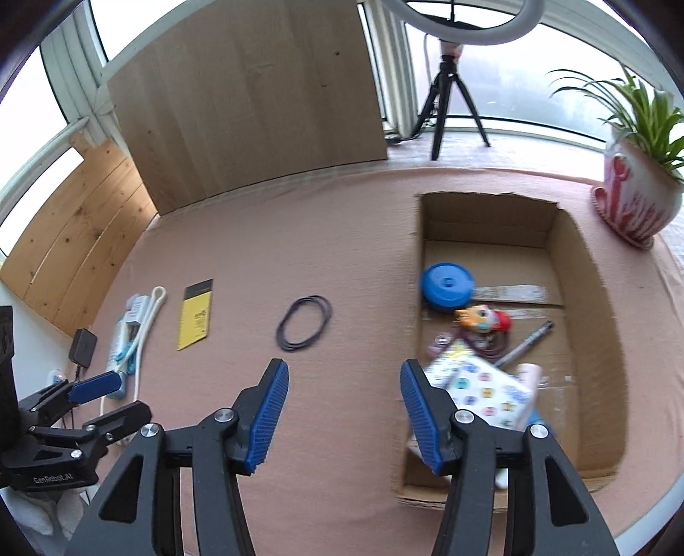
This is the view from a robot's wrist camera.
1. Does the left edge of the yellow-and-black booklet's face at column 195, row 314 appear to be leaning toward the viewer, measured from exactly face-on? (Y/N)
N
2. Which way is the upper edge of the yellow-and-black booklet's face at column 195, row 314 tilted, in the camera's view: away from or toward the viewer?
Away
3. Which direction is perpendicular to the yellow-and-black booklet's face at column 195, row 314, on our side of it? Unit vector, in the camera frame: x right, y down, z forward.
(-0.22, -0.61, -0.76)
